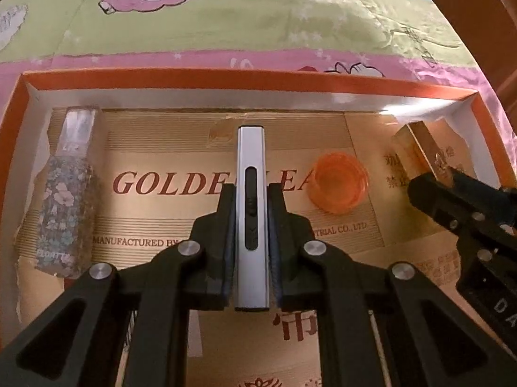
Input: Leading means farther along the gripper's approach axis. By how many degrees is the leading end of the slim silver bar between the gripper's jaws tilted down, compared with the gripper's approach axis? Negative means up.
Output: -30
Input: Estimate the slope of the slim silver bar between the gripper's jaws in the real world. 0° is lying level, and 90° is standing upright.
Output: 9°
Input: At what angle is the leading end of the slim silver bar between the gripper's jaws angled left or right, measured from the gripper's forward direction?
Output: 1° left
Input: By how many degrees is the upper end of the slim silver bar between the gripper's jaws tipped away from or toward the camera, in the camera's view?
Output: 27° away
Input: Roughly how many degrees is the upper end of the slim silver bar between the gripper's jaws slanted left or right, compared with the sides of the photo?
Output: 1° left
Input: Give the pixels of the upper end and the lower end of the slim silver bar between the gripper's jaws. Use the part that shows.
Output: (250, 126) and (254, 310)
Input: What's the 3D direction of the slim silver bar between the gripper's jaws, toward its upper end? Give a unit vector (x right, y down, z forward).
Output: x=-0.03, y=-0.87, z=0.49
